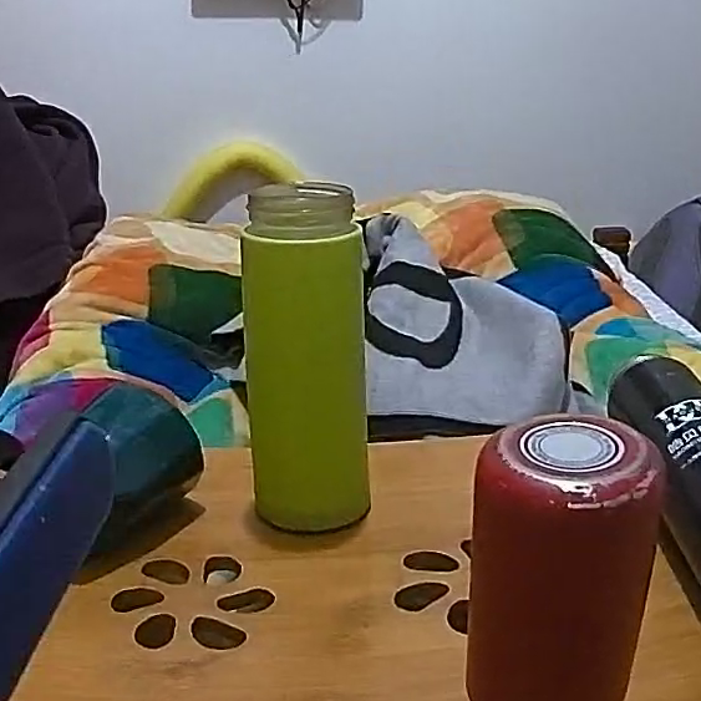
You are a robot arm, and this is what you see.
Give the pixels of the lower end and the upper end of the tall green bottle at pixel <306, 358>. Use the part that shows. <311, 532> and <306, 183>
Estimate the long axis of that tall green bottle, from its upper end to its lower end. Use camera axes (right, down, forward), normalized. (-0.01, 0.94, 0.35)
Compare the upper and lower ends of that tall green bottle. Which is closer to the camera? Upper
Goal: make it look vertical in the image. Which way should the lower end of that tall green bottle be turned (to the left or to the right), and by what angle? Turn it left by 1 degree
